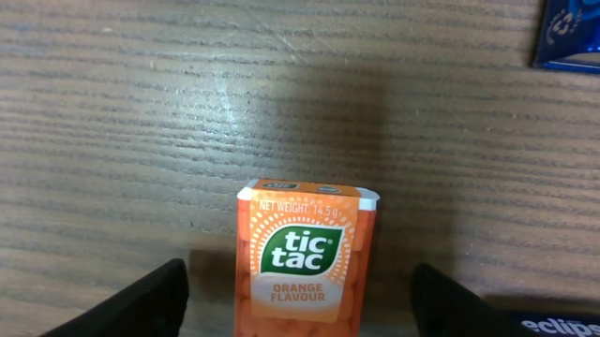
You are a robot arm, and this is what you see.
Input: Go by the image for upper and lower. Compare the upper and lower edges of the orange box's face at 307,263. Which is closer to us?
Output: the upper edge
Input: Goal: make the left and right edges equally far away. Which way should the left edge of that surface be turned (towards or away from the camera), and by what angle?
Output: turn it away from the camera by 2°
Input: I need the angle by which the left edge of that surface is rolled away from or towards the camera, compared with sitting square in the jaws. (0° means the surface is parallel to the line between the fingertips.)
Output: towards the camera by 3°
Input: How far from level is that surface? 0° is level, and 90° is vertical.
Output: 2°
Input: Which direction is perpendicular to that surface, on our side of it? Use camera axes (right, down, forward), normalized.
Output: x=0.01, y=0.18, z=-0.98
